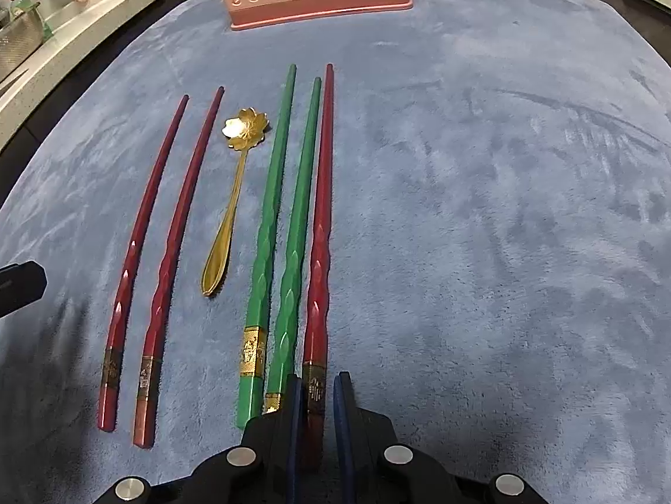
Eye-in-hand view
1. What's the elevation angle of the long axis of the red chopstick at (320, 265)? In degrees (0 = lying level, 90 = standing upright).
1°
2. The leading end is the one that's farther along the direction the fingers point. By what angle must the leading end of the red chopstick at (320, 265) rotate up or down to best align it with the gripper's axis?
Turn it down by 50°
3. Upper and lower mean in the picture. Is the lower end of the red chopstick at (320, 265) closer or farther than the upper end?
Closer
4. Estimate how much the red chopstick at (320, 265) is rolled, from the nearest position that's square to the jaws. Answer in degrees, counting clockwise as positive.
3
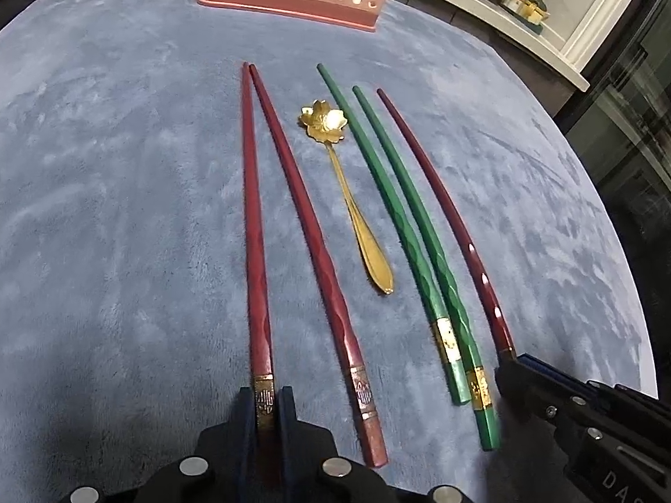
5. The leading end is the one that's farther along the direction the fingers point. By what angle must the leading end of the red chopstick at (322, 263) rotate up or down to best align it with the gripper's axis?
Turn it down by 54°
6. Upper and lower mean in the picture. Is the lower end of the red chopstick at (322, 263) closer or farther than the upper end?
Closer
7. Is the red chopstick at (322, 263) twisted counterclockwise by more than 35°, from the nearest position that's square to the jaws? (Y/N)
N
